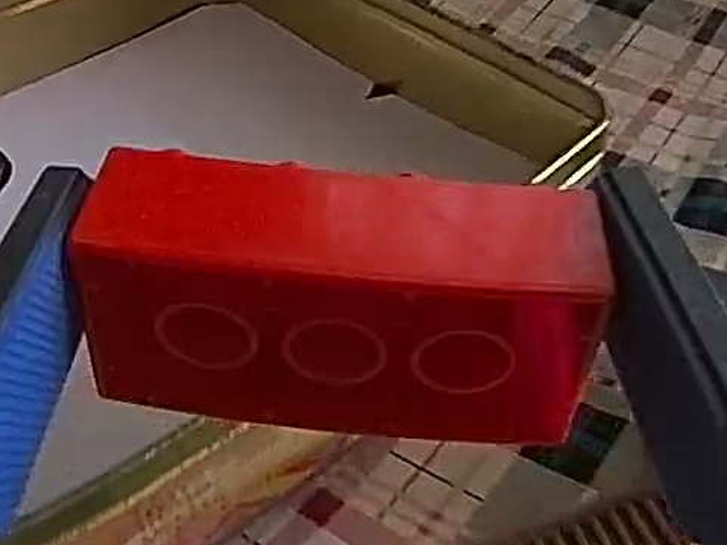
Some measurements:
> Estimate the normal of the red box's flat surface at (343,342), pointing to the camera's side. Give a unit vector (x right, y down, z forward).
(-0.10, 0.63, -0.77)
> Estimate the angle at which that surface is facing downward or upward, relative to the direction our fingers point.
Downward by 4°
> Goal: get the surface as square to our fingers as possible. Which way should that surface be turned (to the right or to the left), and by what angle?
Turn it to the right by 7°
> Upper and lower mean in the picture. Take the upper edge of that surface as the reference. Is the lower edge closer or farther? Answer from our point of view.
Farther
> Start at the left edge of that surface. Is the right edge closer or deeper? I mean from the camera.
Closer
